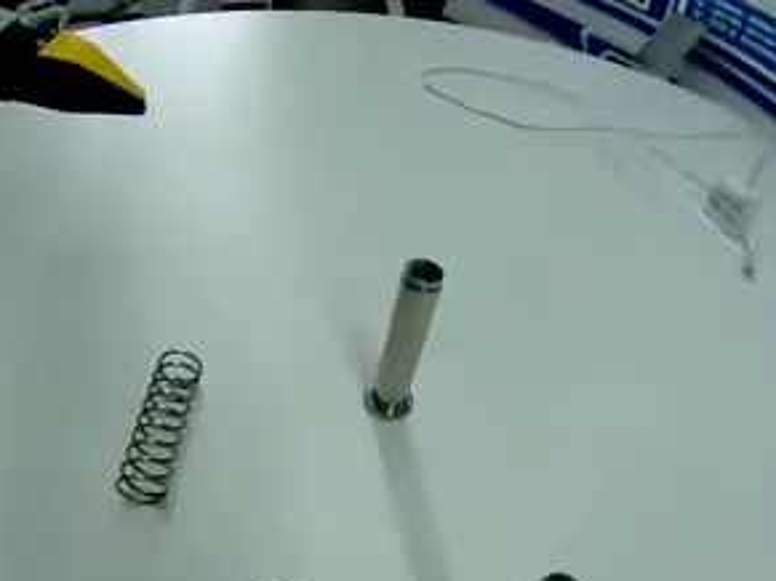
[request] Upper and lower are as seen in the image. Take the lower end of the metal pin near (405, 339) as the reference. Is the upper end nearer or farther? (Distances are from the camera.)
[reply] nearer
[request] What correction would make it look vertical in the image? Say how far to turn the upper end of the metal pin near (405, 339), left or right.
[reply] turn it 16° left
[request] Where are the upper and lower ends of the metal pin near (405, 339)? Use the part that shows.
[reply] (427, 260) and (382, 418)
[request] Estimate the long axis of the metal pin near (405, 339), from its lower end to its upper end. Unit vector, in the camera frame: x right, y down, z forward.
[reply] (0.17, -0.76, -0.63)
